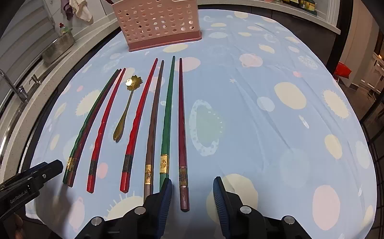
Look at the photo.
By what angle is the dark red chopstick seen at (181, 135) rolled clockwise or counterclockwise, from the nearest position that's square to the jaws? CCW by 5°
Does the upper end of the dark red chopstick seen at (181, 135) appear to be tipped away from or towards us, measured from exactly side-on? Away
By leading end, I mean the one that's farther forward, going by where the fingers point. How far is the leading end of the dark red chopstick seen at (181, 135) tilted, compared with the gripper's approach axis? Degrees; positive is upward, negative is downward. 47
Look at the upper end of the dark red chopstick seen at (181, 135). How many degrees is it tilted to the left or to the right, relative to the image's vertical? Left by 1°
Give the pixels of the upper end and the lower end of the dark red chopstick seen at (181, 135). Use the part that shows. (181, 58) and (184, 212)
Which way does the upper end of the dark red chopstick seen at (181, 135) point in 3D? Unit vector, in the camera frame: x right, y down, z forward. (-0.06, -0.78, 0.62)
